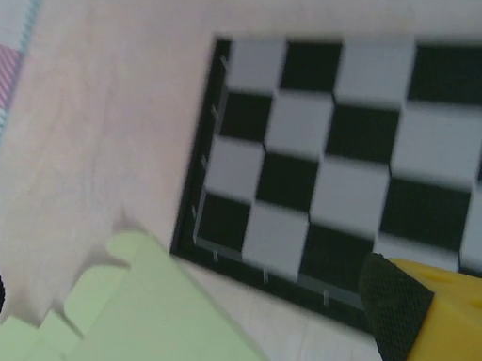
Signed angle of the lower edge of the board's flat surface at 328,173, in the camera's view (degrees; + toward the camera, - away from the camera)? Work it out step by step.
Normal (right, down, forward): x=-0.39, y=-0.04, z=-0.92
Result: 3

